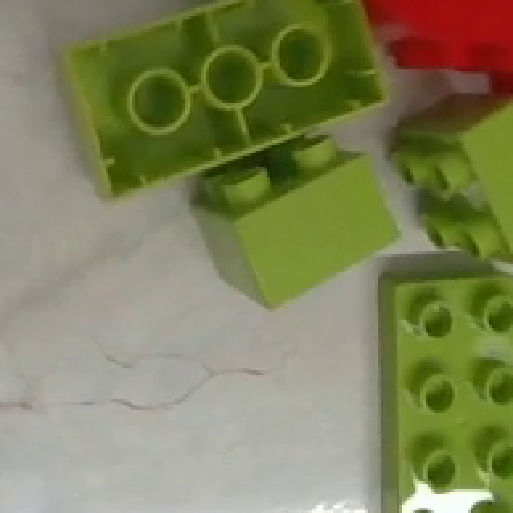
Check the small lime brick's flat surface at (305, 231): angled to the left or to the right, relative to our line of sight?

Right.

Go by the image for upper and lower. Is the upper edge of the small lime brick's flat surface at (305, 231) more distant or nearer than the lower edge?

Nearer.

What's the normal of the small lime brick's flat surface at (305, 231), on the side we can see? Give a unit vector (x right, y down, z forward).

x=0.29, y=0.19, z=-0.94

